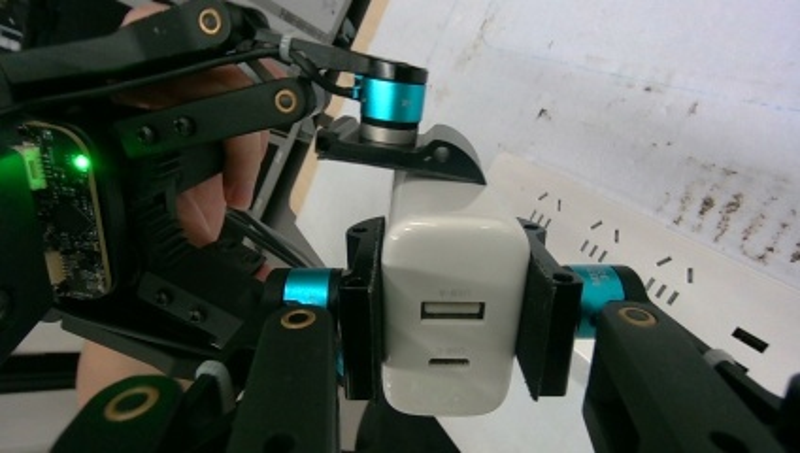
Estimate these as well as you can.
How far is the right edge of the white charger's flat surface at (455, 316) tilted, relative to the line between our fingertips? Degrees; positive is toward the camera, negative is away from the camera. -1
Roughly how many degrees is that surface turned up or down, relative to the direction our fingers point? 1 degree down
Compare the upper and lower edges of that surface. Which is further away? the lower edge
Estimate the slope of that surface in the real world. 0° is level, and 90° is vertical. 57 degrees
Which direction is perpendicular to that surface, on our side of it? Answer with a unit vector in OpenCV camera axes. x=0.02, y=0.33, z=-0.95
